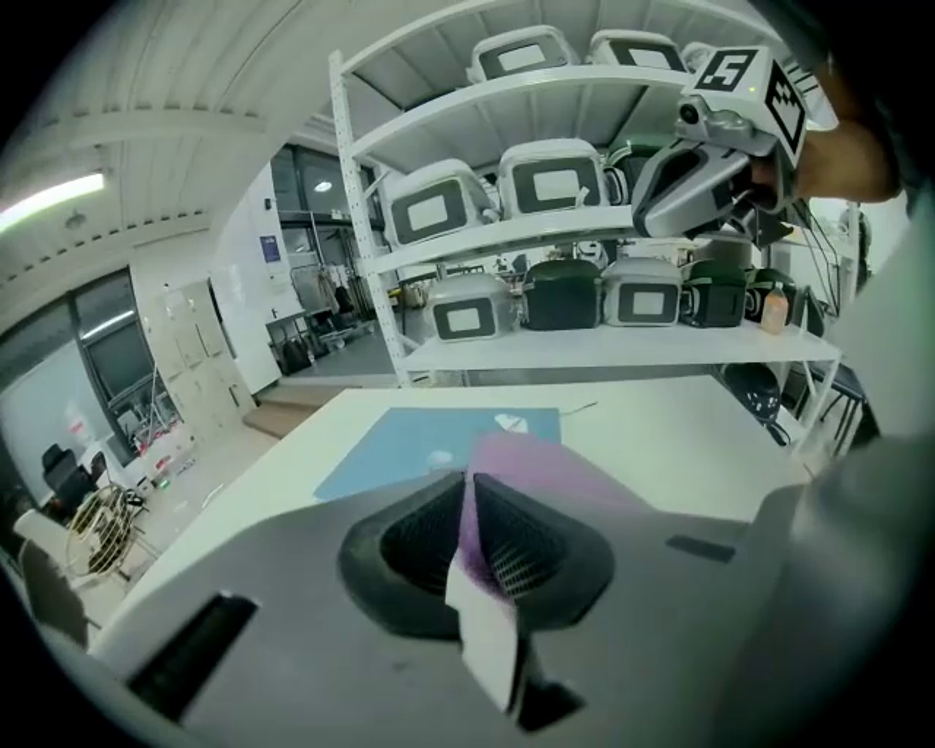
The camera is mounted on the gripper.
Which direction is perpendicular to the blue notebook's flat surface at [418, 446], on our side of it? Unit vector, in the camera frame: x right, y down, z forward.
(-0.19, -0.88, -0.43)
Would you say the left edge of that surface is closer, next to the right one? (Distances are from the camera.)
no
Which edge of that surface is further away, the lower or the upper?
upper
